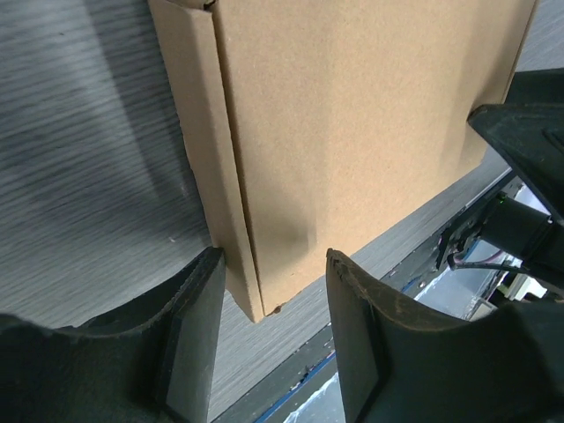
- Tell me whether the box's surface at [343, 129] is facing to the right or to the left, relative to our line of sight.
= To the right
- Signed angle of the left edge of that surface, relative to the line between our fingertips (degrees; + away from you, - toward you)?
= -38
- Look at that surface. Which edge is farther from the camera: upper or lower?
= The lower edge
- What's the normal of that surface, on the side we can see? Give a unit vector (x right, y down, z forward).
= (0.62, 0.47, -0.62)
